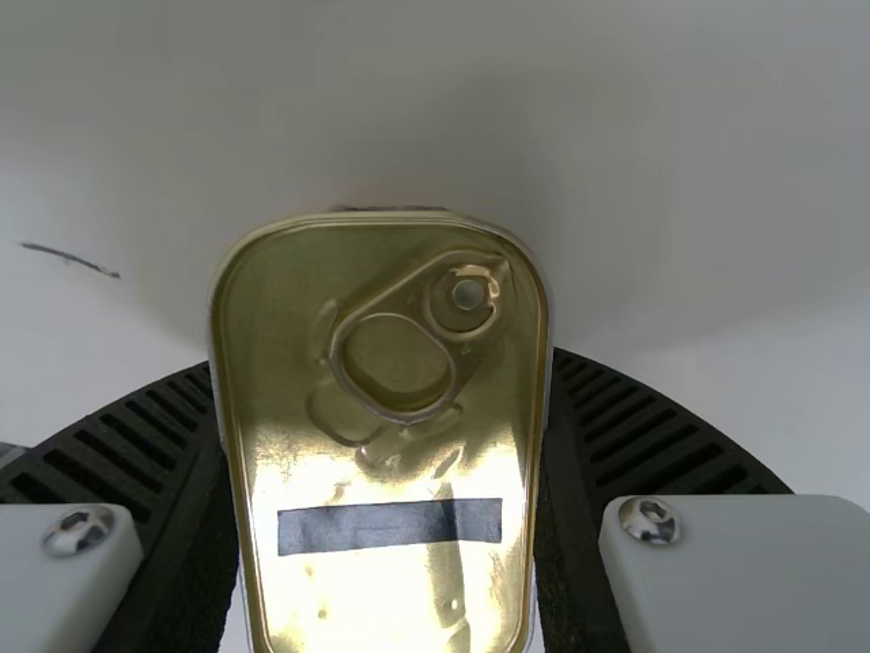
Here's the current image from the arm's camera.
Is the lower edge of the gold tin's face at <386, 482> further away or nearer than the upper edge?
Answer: further away
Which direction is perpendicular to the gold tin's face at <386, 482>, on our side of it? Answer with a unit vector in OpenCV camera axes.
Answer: [0.07, 0.20, -0.98]
